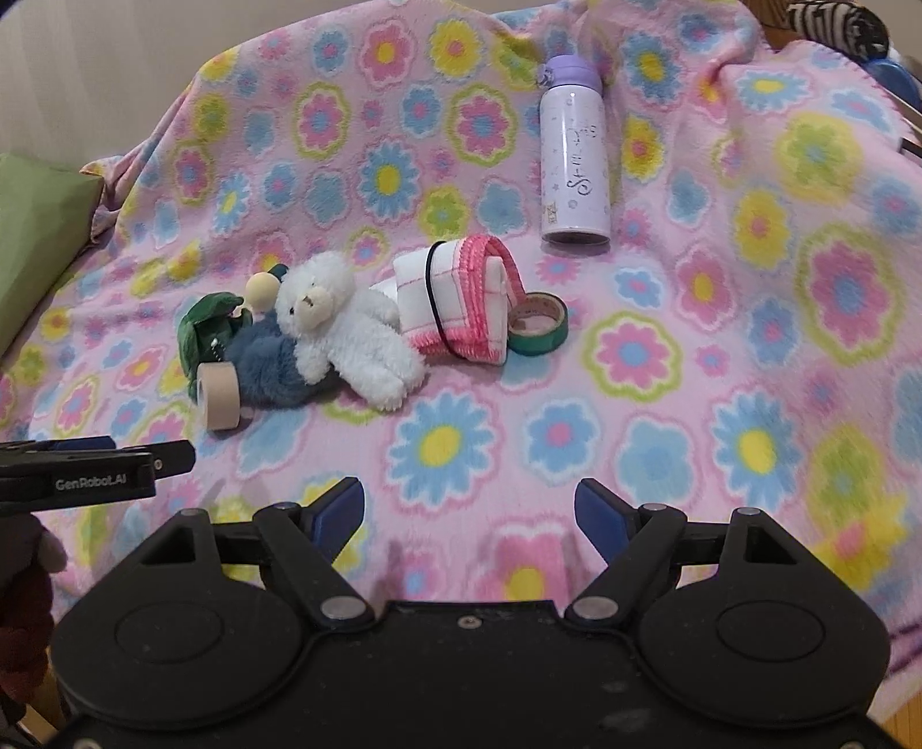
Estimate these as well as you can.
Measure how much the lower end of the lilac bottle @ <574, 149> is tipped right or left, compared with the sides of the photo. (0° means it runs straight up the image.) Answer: 3 deg right.
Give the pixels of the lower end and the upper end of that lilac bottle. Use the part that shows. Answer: <578, 244> and <567, 55>
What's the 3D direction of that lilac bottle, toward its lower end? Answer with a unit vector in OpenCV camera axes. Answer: [-0.02, 1.00, 0.08]
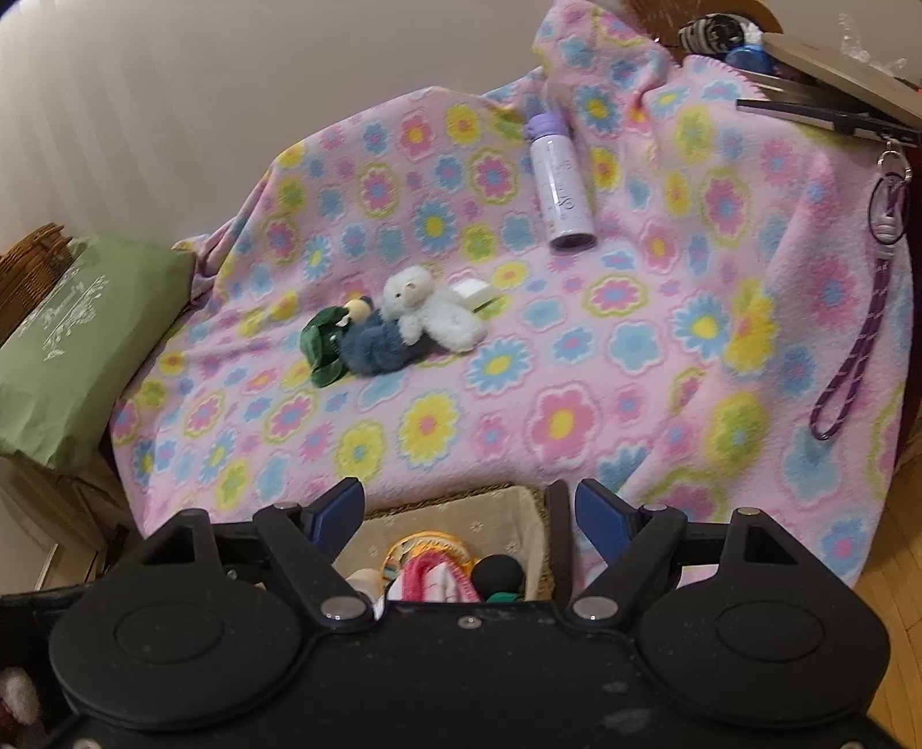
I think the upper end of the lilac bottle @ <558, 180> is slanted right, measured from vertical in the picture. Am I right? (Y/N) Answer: N
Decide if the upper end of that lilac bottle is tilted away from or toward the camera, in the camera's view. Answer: Away from the camera.
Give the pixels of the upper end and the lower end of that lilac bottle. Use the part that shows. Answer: <539, 111> and <575, 250>
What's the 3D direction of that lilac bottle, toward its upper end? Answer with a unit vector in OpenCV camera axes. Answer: [-0.14, -0.99, 0.08]
